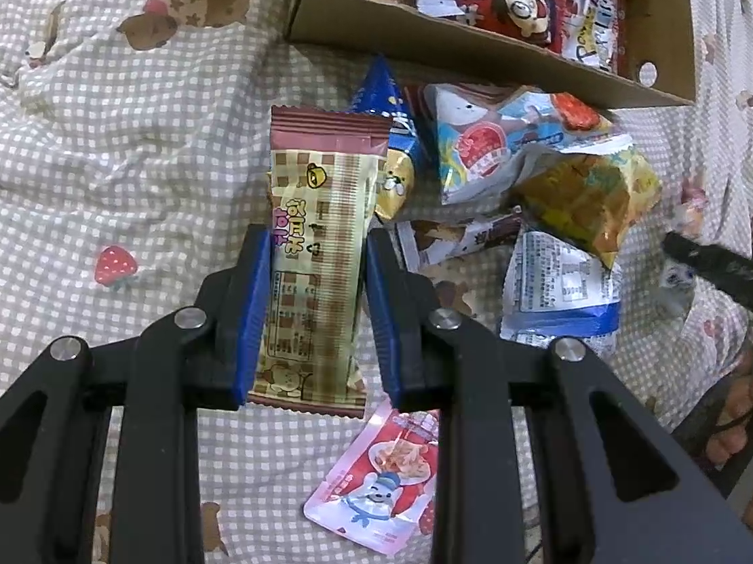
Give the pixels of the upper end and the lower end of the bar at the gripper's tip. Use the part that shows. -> (330, 110) and (306, 411)
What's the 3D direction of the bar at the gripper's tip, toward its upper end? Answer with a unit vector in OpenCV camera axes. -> (0.08, -0.98, -0.17)
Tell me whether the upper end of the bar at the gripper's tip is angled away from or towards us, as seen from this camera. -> towards
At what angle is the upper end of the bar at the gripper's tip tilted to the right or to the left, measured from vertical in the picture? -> 5° right
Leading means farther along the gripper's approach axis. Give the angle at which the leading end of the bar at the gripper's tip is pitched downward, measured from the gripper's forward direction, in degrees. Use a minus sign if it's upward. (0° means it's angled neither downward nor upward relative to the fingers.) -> -65
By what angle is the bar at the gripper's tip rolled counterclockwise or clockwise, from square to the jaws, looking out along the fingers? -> 5° CW
